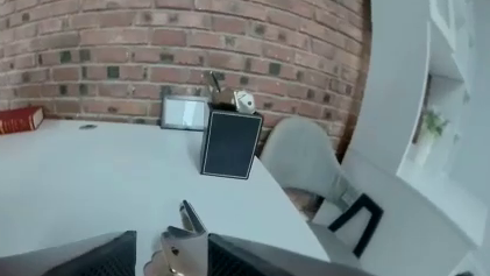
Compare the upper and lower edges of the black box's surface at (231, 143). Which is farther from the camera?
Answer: Lower.
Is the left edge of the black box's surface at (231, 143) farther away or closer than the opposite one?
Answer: Closer.
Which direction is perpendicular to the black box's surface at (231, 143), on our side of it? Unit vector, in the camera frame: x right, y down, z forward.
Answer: [0.26, 0.33, -0.91]
